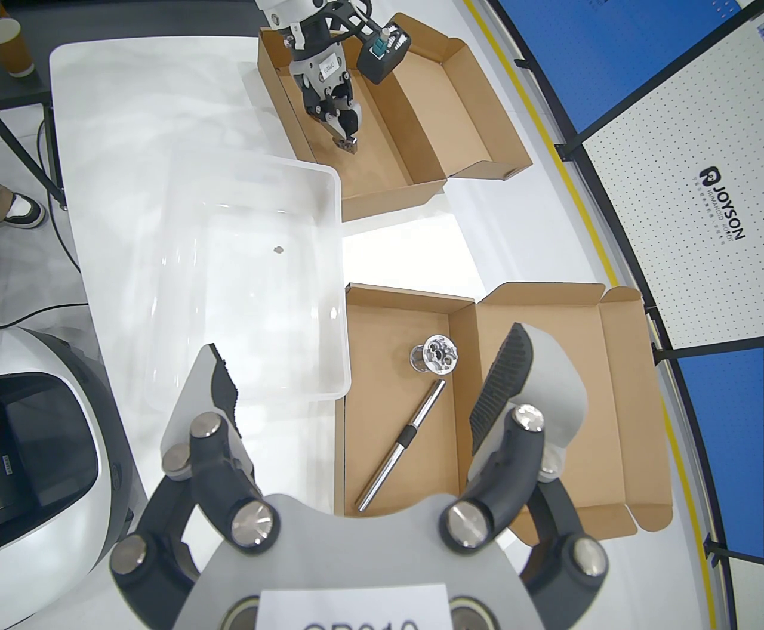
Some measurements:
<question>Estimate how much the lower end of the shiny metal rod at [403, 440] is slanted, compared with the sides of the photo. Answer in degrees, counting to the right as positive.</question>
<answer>-33</answer>
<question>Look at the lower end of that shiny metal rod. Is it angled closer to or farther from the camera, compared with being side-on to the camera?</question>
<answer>closer</answer>
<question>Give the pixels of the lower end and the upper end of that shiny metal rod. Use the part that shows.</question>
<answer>[357, 510] and [443, 379]</answer>
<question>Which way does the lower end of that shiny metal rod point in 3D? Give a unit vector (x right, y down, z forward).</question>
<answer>x=-0.60, y=0.69, z=-0.41</answer>
